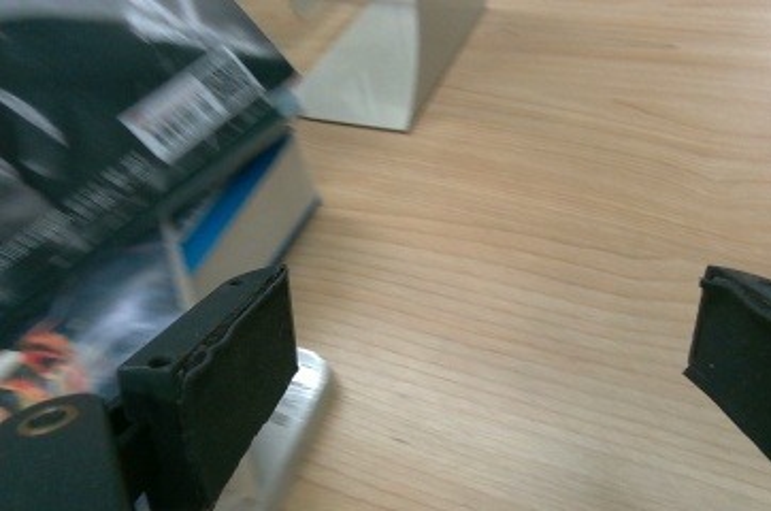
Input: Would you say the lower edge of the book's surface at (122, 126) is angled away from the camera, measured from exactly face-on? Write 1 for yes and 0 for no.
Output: 0
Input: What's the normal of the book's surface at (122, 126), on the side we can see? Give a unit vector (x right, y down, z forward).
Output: (0.25, -0.14, -0.96)
